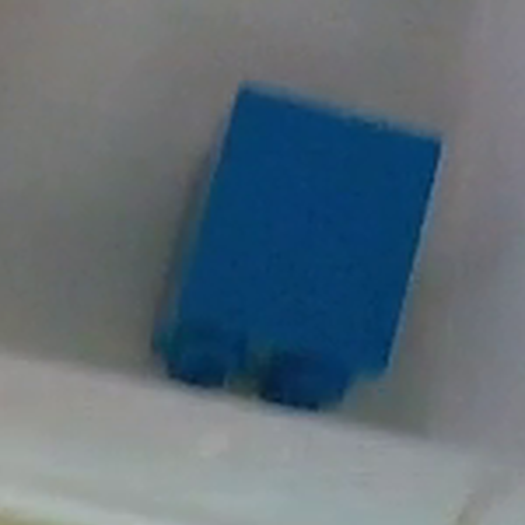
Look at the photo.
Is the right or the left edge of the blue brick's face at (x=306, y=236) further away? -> Right
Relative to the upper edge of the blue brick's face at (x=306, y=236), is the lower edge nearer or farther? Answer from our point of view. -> Nearer
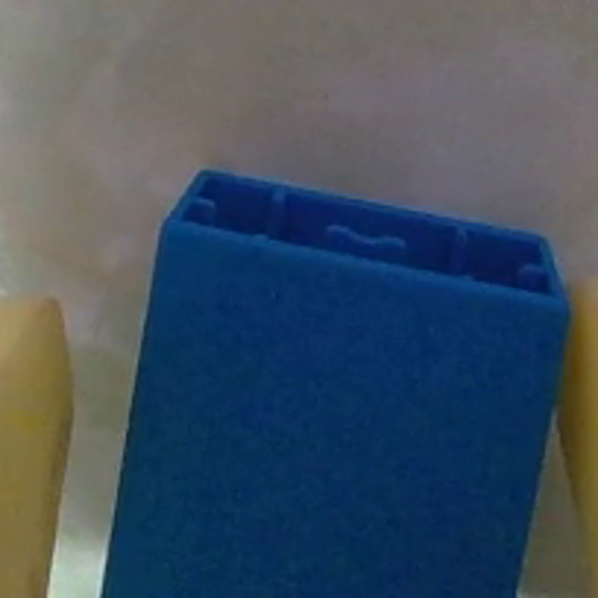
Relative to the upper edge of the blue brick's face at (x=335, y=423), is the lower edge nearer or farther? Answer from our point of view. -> Farther
